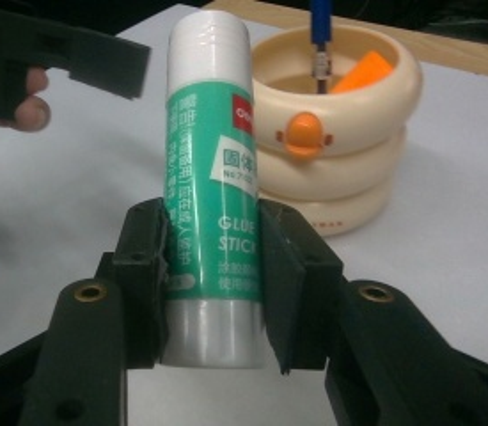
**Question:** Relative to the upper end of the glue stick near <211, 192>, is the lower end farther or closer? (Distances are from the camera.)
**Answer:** closer

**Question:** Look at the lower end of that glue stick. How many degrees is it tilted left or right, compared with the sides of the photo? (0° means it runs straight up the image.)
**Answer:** 1 degree right

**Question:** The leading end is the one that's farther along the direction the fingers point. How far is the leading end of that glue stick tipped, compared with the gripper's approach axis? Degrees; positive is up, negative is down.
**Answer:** 52

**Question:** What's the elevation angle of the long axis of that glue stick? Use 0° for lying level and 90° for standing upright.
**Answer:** 22 degrees

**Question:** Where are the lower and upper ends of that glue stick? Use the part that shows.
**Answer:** <214, 367> and <207, 11>

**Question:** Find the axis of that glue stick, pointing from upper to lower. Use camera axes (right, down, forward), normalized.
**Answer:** (0.05, 0.94, -0.34)

